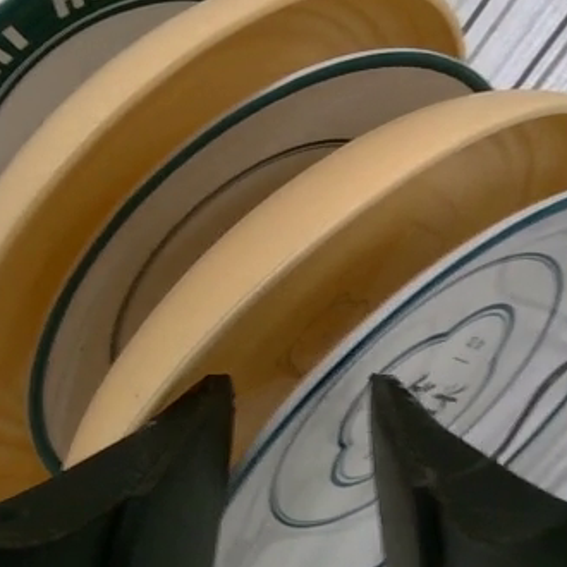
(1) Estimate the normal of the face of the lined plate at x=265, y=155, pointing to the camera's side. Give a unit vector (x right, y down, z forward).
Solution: [0.51, 0.60, -0.61]
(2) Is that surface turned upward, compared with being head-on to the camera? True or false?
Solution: False
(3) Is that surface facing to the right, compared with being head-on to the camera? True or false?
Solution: True
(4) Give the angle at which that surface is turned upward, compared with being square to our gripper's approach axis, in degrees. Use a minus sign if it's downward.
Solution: 2
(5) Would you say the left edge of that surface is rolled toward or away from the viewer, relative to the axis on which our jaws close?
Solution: Toward
